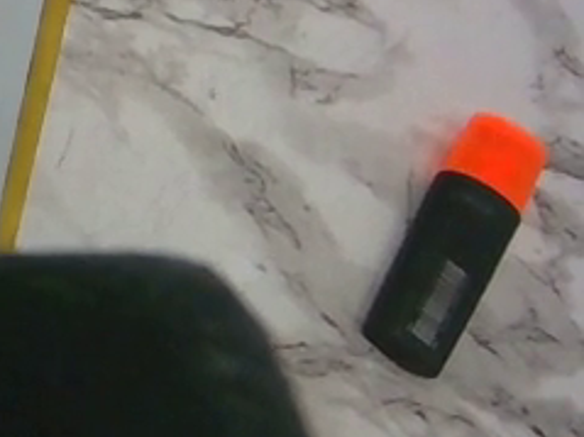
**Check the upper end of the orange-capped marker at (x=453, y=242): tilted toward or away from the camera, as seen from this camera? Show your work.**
Ends: upper (x=513, y=120); lower (x=394, y=362)
Axis, lower to upper (right, down, forward): x=0.40, y=-0.75, z=0.54
Result: Away.

